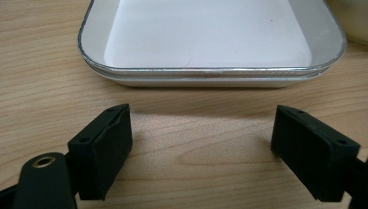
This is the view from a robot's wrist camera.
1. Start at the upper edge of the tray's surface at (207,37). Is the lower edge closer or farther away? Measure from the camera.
closer
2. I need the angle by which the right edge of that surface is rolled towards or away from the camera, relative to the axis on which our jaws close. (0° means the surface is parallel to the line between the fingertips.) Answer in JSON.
{"direction": "none", "degrees": 0}
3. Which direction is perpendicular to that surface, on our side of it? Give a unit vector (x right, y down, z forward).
(-0.01, -0.48, -0.88)
